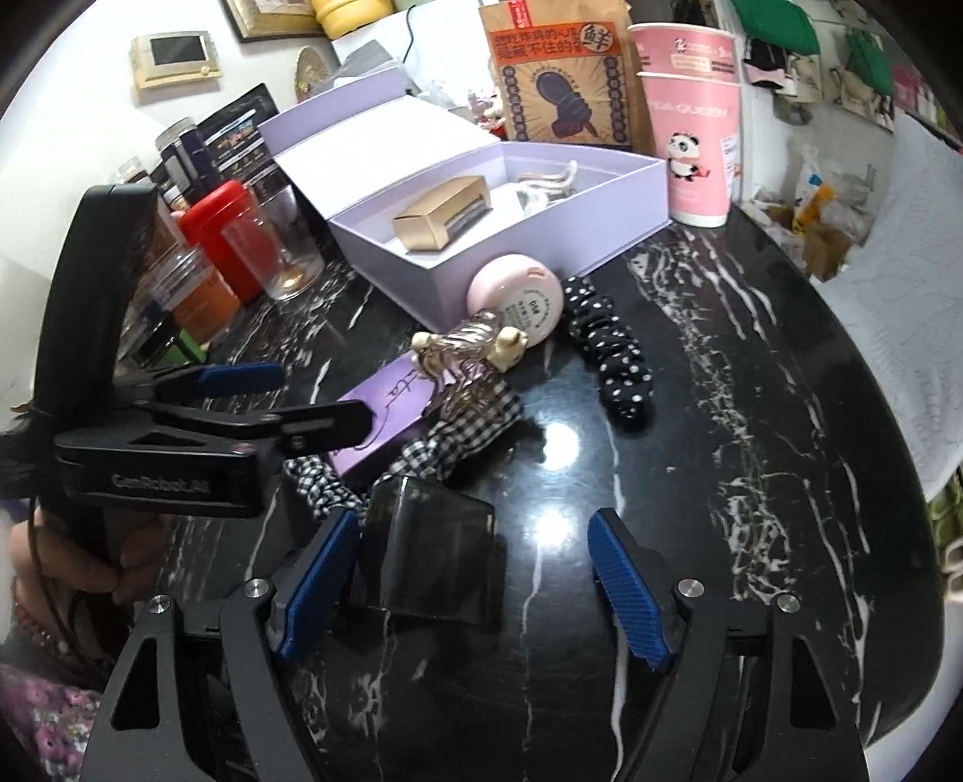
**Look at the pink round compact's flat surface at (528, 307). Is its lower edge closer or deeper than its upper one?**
Deeper

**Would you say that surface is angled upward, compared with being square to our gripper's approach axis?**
No

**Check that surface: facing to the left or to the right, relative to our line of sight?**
Right

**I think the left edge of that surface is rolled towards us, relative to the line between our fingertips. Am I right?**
Yes

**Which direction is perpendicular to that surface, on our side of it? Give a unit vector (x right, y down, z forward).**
x=0.32, y=0.60, z=-0.73

